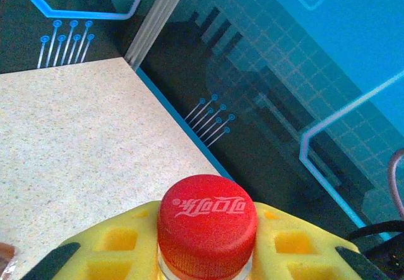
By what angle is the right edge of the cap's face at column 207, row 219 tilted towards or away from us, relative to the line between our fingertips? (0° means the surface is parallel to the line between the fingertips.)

away from us by 3 deg

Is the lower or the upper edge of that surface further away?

the upper edge

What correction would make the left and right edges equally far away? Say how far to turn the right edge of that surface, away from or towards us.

turn it towards us by 4 deg

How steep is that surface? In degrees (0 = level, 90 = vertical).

35 deg

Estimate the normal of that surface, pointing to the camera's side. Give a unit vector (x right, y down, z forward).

[0.04, -0.81, -0.58]

